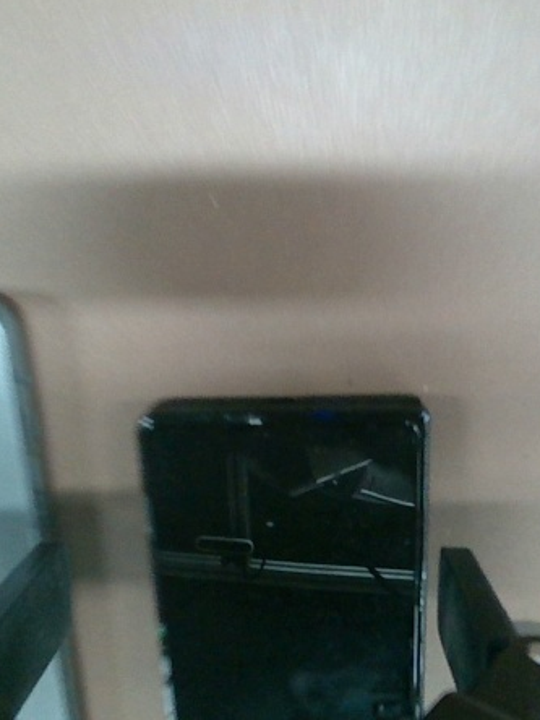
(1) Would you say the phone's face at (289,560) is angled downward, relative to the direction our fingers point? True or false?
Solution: true
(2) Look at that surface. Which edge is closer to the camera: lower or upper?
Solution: upper
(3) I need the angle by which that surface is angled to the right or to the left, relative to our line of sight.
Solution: left by 5 degrees
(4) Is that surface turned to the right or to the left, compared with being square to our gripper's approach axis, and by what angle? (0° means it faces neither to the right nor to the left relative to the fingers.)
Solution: left by 3 degrees
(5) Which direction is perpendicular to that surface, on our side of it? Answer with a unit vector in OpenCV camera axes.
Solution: [-0.10, 0.32, -0.94]
